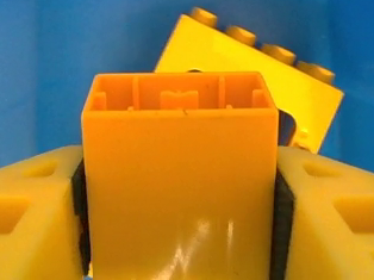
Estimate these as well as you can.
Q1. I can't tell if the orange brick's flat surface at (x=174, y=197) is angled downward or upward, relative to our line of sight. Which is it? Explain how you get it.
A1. Normal (right, down, forward): x=0.03, y=0.48, z=-0.88
Result: down

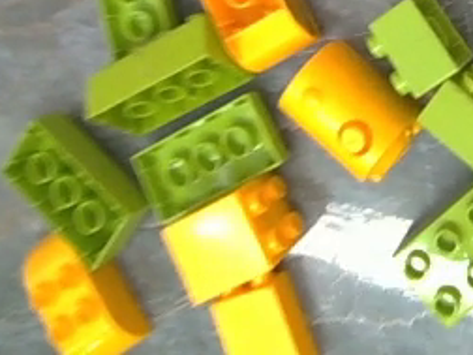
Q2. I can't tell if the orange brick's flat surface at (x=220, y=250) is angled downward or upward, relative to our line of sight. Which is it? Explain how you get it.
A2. Normal (right, down, forward): x=-0.47, y=0.29, z=-0.84
Result: down

